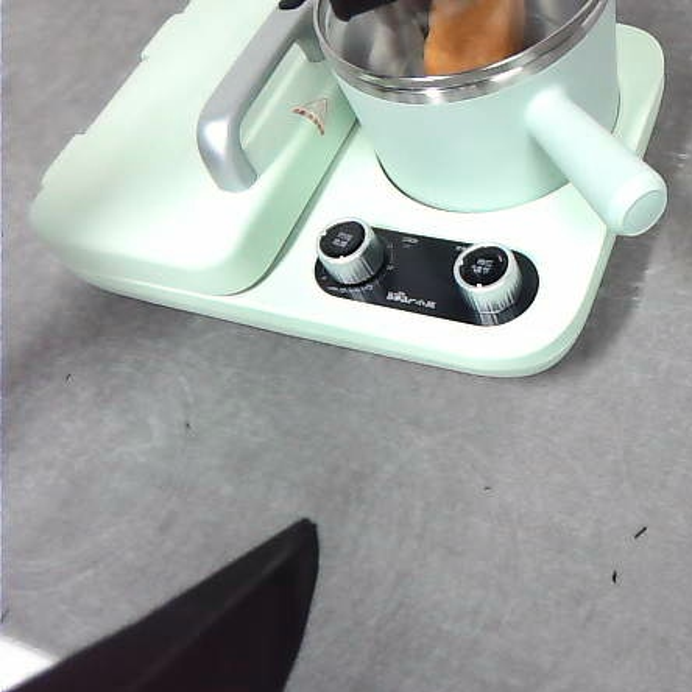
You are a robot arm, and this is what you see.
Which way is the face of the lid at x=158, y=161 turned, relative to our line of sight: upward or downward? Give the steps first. Normal (right, down, forward): (-0.39, -0.49, -0.78)
Result: Up
